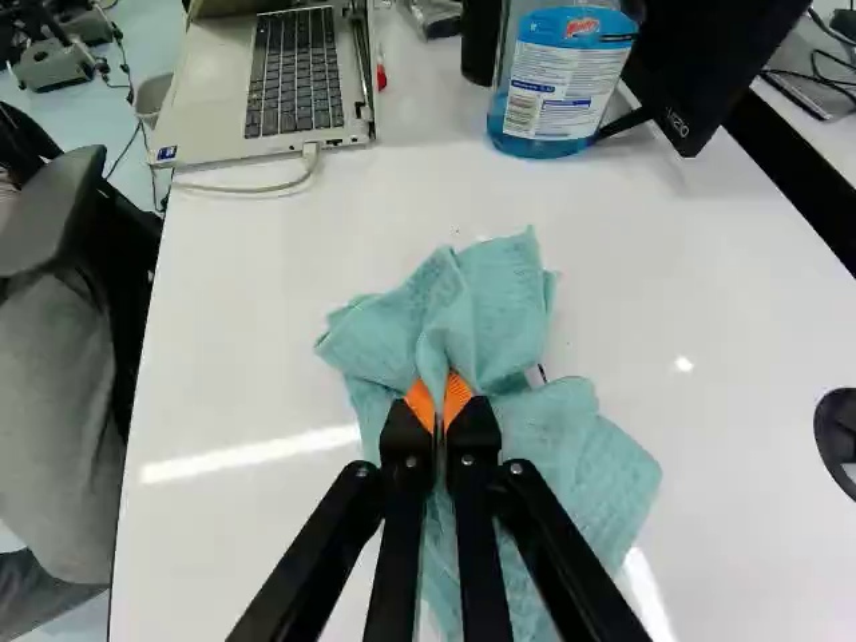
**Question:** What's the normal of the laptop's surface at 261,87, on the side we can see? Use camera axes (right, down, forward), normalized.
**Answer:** x=0.00, y=-0.45, z=-0.89

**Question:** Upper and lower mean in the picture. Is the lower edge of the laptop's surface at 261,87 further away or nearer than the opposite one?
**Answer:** nearer

